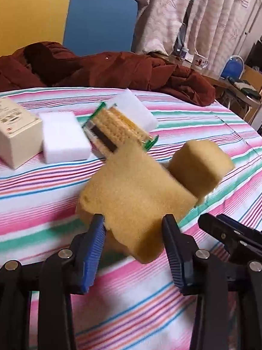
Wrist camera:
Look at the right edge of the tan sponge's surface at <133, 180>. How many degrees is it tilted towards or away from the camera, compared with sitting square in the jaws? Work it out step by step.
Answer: Normal (right, down, forward): x=0.14, y=-0.50, z=-0.85
Line between the fingertips: x=1.00, y=0.01, z=0.00
Result: away from the camera by 8 degrees
